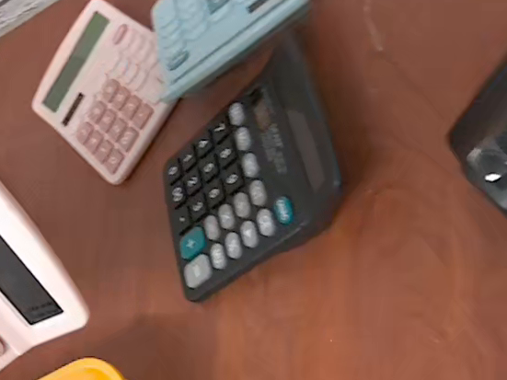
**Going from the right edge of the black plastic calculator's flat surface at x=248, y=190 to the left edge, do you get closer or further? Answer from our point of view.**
Further.

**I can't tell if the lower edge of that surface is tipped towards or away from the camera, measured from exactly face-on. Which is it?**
Towards the camera.

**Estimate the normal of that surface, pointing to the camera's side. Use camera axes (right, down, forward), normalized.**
(-0.66, -0.29, -0.69)

